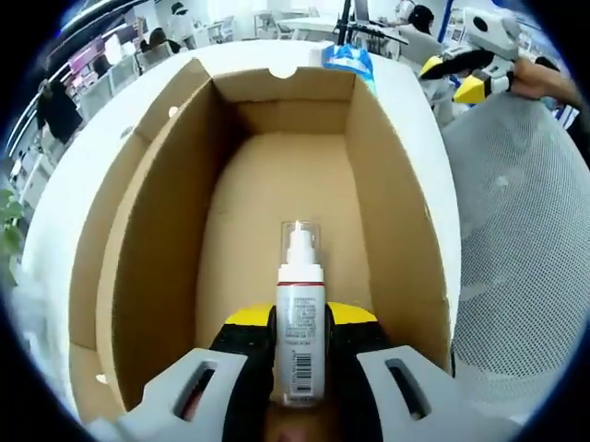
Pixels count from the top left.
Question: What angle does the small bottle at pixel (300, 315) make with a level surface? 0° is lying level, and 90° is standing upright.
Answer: 6 degrees

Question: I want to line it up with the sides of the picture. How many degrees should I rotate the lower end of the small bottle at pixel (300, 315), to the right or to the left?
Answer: Turn it 1 degree left

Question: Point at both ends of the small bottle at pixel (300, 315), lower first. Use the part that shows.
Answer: (302, 406) and (299, 221)

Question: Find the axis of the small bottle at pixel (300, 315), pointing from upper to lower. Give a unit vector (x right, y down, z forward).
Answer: [-0.01, 0.85, -0.53]

